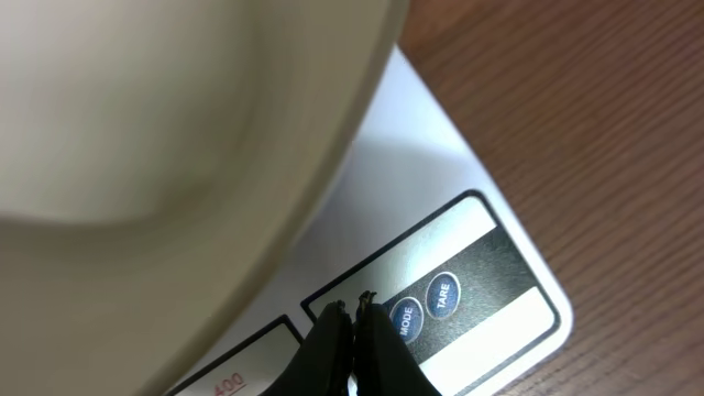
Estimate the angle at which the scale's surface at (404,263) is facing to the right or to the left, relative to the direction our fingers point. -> Right by 2°
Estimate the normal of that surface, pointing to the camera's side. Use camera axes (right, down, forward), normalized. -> [0.02, 0.00, -1.00]
